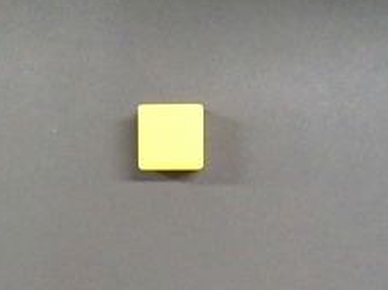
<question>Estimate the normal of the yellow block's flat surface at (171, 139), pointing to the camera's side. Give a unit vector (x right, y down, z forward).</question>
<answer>[0.02, -0.04, -1.00]</answer>
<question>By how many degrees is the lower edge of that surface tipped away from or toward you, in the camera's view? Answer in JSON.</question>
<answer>{"direction": "toward", "degrees": 3}</answer>
